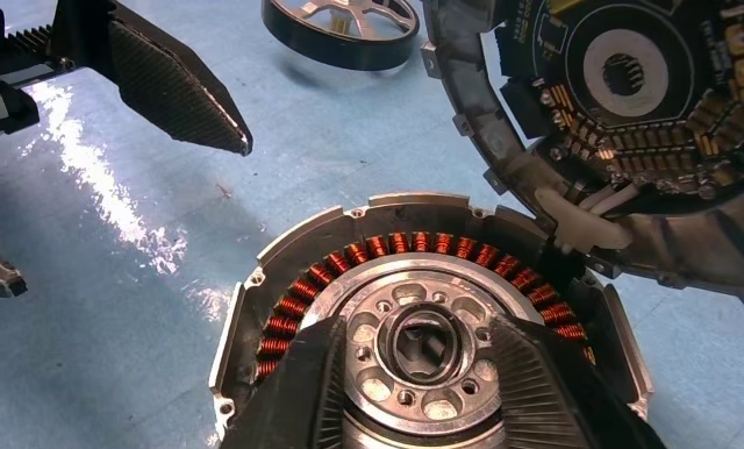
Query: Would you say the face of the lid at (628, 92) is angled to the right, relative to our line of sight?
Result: no
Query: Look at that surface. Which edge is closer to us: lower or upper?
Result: upper
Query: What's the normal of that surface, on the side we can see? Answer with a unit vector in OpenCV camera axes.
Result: (-0.77, 0.58, -0.26)
